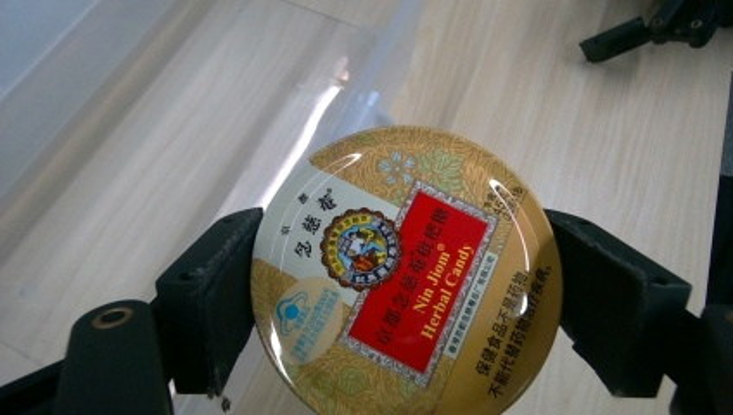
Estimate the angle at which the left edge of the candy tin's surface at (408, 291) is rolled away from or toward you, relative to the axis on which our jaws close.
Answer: 0 degrees
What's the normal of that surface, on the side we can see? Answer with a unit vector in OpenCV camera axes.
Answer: x=0.00, y=-0.15, z=-0.99
